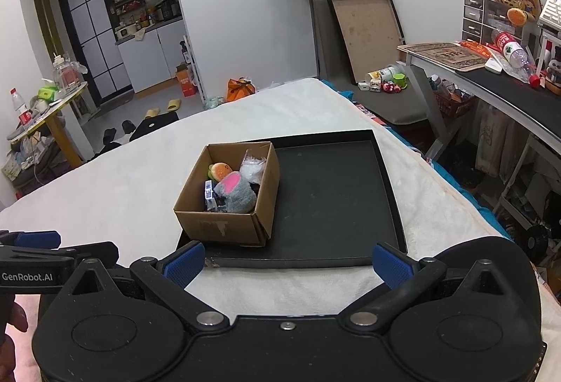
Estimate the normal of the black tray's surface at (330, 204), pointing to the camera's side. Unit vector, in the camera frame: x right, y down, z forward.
(-0.16, -0.68, -0.72)
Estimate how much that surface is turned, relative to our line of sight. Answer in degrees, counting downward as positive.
-40
